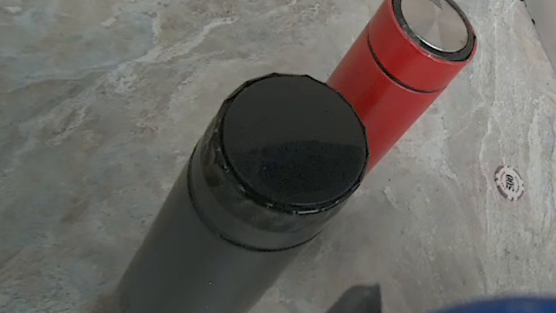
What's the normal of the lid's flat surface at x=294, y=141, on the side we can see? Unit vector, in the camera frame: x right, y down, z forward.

x=0.32, y=-0.45, z=-0.83

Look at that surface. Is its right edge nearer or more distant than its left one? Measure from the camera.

more distant

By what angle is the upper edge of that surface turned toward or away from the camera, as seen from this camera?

30° away from the camera

